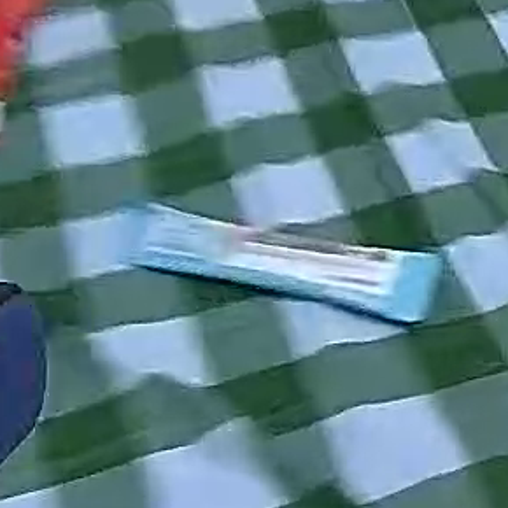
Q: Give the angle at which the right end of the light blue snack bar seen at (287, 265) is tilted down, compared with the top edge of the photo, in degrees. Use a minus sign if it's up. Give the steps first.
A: Ends: right (437, 297); left (137, 229)
Result: 13
